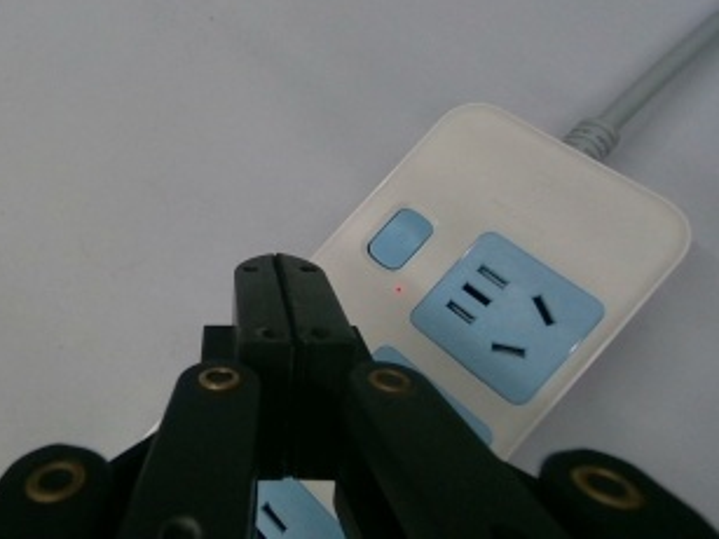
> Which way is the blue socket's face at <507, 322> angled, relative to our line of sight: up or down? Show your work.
Normal (right, down, forward): [-0.02, -0.31, -0.95]
Result: up
